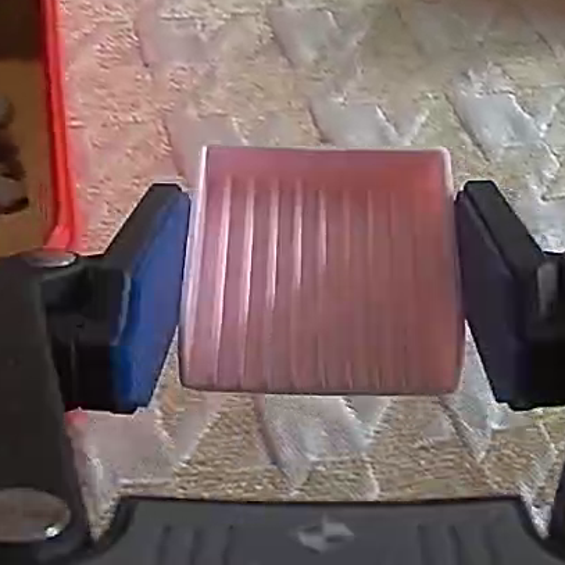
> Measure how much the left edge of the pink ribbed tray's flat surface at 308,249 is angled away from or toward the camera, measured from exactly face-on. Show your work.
Normal (right, down, forward): [-0.13, -0.52, -0.84]
Result: Away from the camera by 8 degrees
